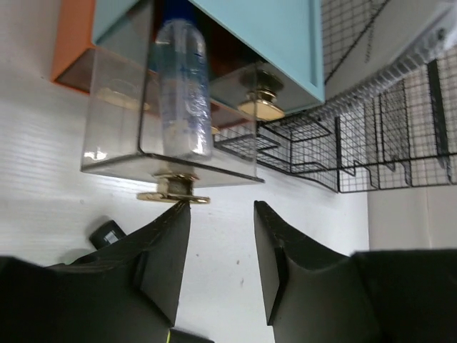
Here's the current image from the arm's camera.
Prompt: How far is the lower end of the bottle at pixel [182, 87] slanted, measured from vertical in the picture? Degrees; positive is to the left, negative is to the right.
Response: -3

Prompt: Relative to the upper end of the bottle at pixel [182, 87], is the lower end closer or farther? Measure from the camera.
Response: closer

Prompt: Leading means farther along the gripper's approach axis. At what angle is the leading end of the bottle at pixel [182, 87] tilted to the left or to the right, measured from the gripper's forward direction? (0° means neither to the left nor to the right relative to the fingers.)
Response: 4° left

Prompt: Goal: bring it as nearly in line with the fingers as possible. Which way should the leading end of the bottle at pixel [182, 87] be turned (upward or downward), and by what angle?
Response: turn it 32° down

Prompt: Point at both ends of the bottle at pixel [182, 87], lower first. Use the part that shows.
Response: [185, 161] and [178, 0]

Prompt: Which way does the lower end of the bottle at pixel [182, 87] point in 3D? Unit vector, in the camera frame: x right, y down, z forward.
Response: (0.06, 0.99, -0.13)

